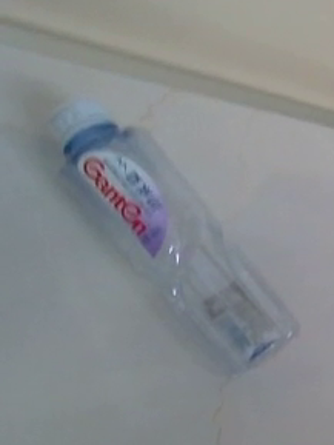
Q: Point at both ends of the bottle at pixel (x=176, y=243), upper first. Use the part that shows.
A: (x=66, y=104) and (x=268, y=357)
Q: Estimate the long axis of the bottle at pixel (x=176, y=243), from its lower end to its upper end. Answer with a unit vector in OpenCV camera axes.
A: x=-0.56, y=-0.80, z=0.21
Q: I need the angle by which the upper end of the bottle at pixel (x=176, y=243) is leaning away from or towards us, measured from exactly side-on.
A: away by 11 degrees
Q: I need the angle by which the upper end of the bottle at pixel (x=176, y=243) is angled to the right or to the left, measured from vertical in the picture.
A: left by 39 degrees
